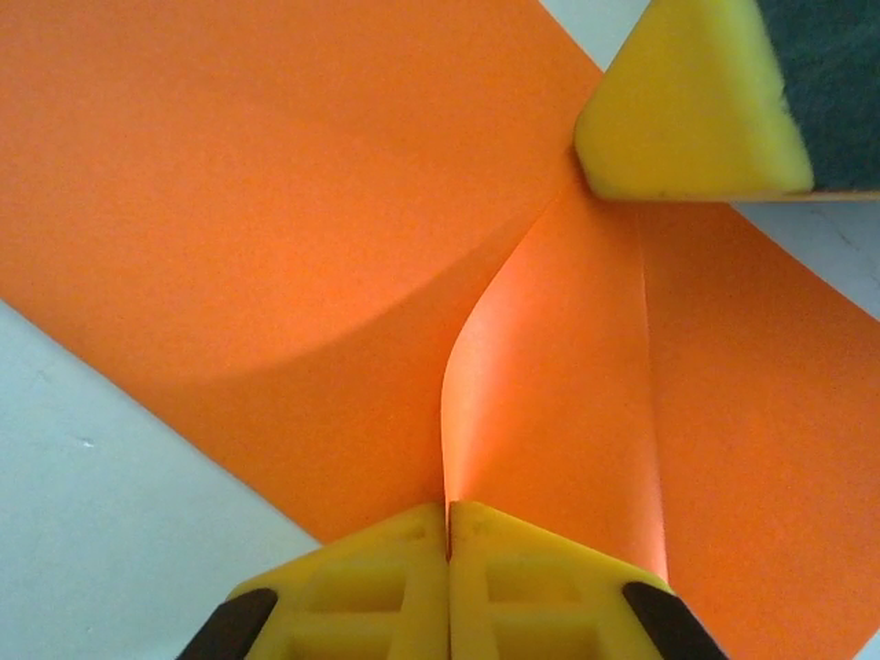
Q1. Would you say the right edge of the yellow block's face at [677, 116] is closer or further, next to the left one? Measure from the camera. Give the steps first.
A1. Normal (right, down, forward): [-0.91, 0.31, -0.28]
Result: Closer

